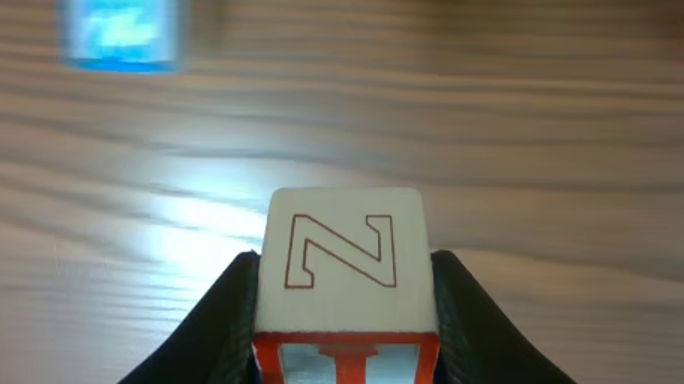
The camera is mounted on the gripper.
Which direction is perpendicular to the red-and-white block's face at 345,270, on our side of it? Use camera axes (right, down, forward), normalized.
[-0.03, -0.61, -0.79]
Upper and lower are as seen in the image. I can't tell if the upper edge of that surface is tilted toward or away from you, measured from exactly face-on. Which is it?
away from me
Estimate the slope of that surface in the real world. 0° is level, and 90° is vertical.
60 degrees
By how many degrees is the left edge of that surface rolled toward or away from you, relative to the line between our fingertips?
2 degrees away from me
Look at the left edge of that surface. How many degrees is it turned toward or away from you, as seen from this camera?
2 degrees away from me
